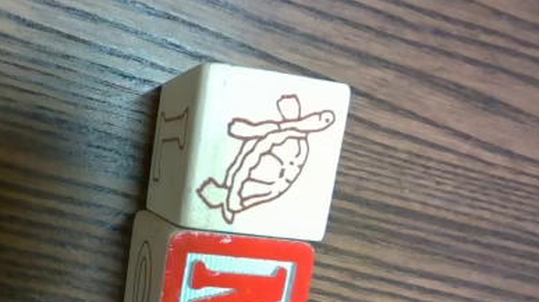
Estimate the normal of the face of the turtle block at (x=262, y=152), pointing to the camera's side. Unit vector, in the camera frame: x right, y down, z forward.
[0.46, 0.00, -0.89]
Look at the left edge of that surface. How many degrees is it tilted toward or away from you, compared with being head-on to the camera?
27° toward me
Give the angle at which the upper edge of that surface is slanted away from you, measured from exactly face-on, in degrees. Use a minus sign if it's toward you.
0
